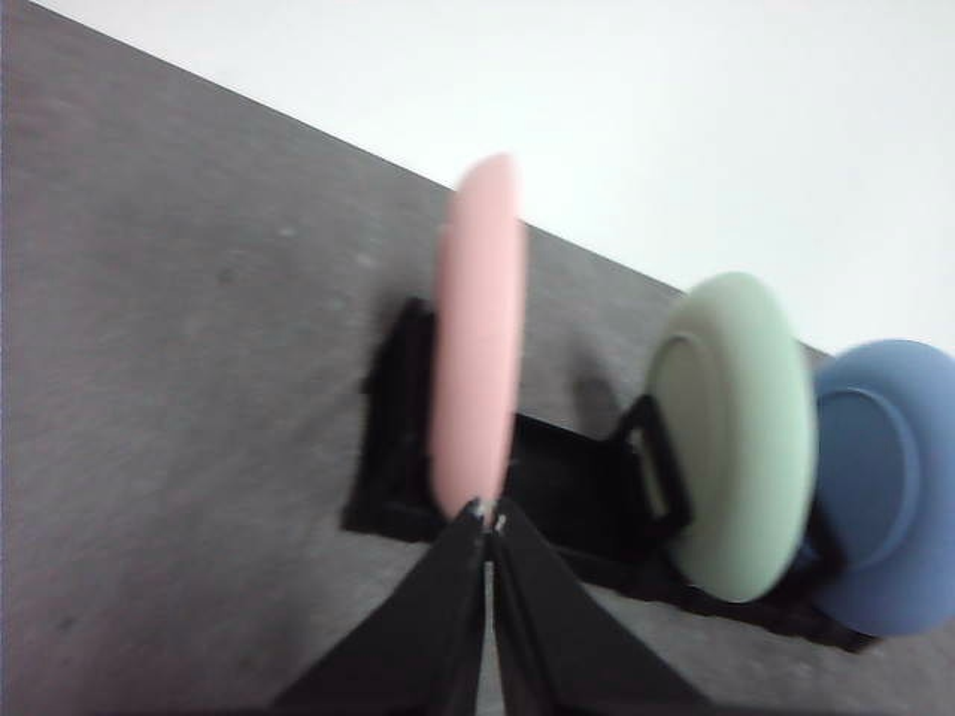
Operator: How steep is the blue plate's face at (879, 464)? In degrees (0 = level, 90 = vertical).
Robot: 75 degrees
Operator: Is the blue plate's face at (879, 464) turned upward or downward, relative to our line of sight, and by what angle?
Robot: 6 degrees up
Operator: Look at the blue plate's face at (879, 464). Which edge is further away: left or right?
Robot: left
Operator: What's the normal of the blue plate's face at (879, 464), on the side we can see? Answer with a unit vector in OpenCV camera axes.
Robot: (-0.98, -0.13, -0.17)
